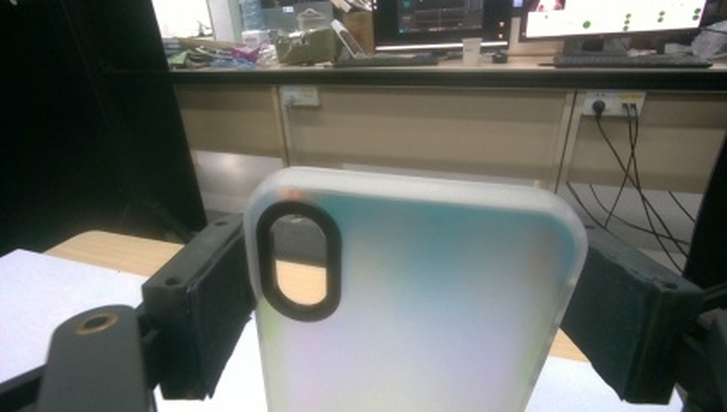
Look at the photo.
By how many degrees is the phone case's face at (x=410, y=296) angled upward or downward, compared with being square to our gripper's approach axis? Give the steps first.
Normal (right, down, forward): x=-0.10, y=0.41, z=-0.91
Fingers: x=0.00, y=-0.31, z=0.95
Result: Down by 7°
